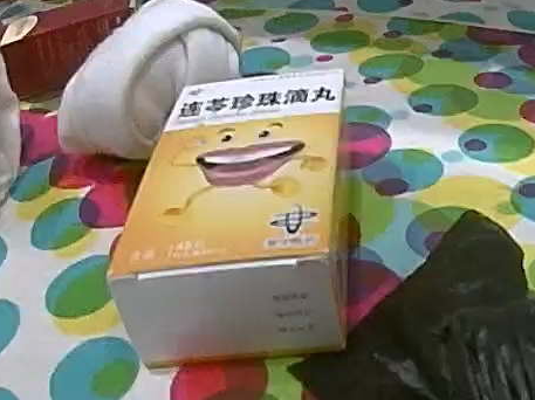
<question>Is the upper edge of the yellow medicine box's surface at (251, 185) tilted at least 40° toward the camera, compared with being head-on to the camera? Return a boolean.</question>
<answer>False</answer>
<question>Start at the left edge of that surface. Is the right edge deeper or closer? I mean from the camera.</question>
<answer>Closer</answer>
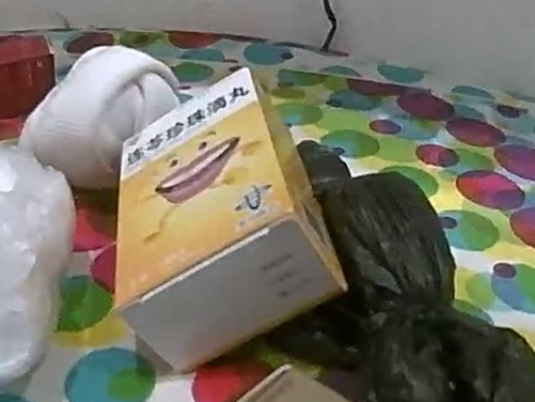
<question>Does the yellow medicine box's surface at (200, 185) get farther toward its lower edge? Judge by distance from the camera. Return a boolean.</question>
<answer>False</answer>
